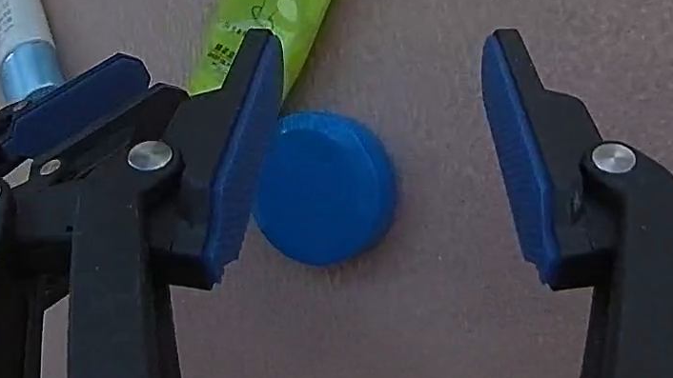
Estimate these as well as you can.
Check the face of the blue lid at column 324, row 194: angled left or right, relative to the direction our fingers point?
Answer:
left
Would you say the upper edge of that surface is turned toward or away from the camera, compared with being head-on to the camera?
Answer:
toward
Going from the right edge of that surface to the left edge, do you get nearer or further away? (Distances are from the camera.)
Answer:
further away
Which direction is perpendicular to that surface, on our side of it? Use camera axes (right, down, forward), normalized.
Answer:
[-0.51, 0.12, -0.85]
